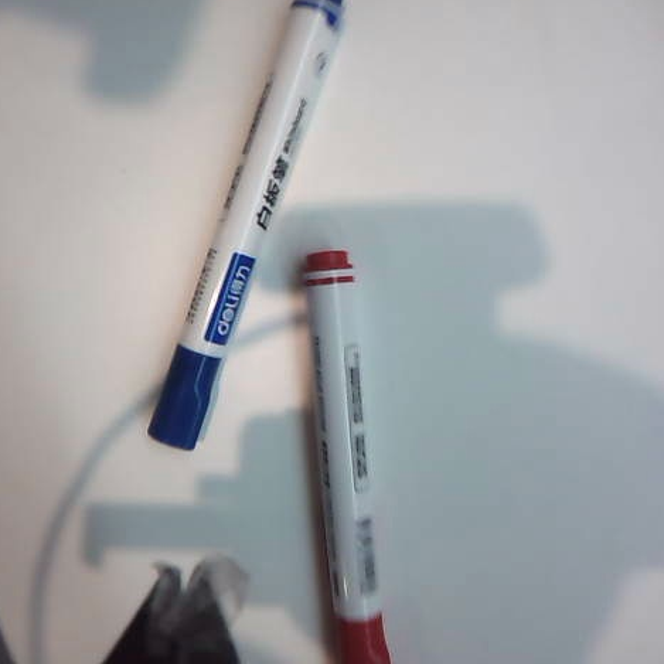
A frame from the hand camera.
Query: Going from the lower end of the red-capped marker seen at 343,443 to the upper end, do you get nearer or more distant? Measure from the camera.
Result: nearer
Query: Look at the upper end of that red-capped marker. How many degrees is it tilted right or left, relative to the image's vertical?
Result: 4° left
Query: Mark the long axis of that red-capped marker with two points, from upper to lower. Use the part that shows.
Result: 330,250 and 358,663
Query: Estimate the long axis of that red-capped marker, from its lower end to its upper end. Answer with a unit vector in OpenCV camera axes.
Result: [-0.06, -0.99, -0.13]
